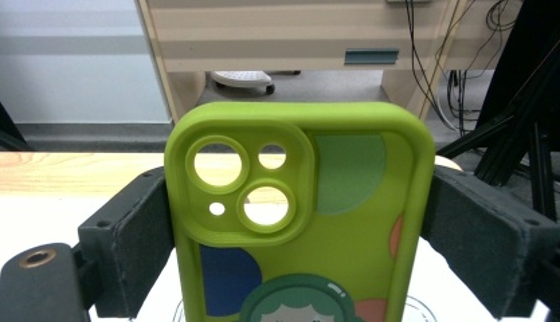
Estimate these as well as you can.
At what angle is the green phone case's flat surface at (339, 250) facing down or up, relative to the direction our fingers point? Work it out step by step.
Normal (right, down, forward): x=0.03, y=0.31, z=-0.95
Fingers: x=-0.02, y=-0.31, z=0.95
Result: 0°

